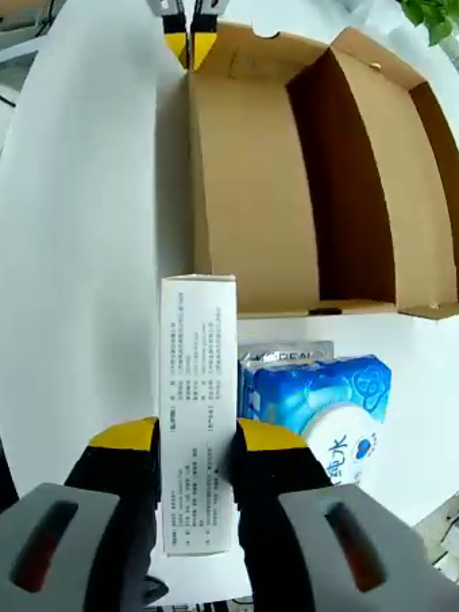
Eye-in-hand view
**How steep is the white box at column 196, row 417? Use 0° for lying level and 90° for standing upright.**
9 degrees

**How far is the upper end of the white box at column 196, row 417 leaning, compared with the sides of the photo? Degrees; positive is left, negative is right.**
1

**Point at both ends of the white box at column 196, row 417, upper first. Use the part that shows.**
column 193, row 276 and column 198, row 554

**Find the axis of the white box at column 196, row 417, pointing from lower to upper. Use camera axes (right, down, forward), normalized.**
x=-0.04, y=-0.99, z=0.14

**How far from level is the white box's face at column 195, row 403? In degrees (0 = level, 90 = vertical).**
9 degrees

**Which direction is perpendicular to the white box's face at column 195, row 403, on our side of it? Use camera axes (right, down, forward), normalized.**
x=0.19, y=-0.14, z=-0.97

